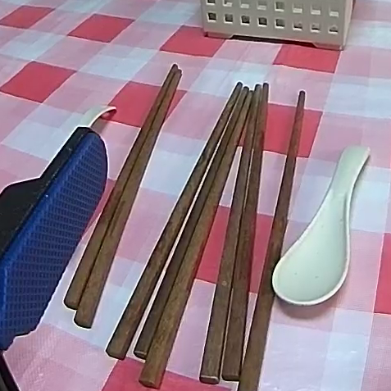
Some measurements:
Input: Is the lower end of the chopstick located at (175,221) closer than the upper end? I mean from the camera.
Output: yep
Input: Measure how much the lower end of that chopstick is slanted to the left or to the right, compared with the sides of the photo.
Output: 25° to the left
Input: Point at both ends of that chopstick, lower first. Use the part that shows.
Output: (112,357) and (241,84)
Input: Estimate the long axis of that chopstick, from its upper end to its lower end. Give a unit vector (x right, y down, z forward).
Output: [-0.32, 0.70, -0.64]
